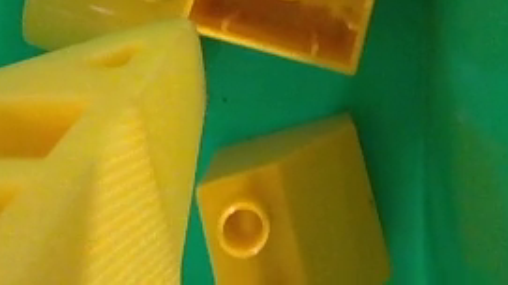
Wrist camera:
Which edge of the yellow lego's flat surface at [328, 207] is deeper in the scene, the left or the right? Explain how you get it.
Normal (right, down, forward): x=0.80, y=-0.10, z=-0.59
Result: the right edge
